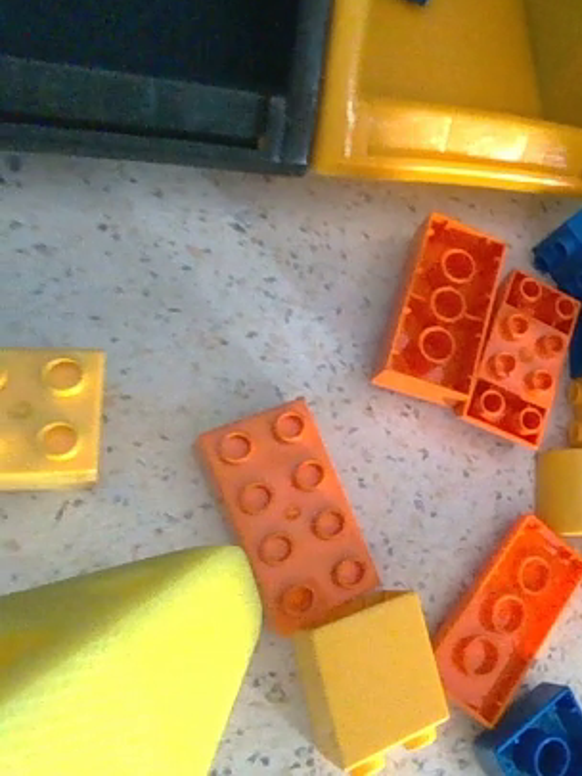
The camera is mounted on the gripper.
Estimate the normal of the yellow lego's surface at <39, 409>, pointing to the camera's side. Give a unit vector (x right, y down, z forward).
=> (0.17, -0.18, -0.97)
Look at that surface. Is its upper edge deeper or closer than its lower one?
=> Deeper.
